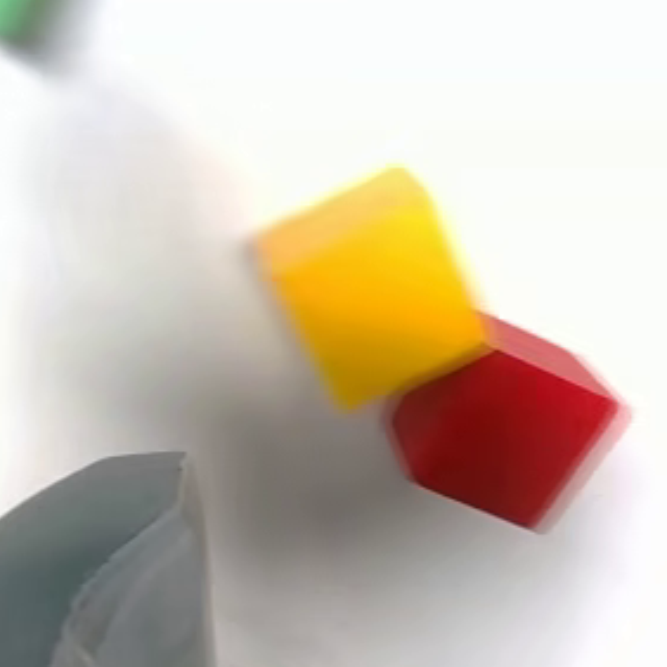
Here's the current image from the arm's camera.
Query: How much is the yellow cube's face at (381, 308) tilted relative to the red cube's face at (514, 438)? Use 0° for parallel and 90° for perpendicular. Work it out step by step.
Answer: Normal (right, down, forward): x=0.07, y=0.32, z=-0.94
Other normal: x=0.09, y=0.31, z=-0.95
Result: 1°.
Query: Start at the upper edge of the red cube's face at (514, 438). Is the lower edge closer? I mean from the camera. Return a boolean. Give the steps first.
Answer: Normal (right, down, forward): x=0.09, y=0.31, z=-0.95
Result: False
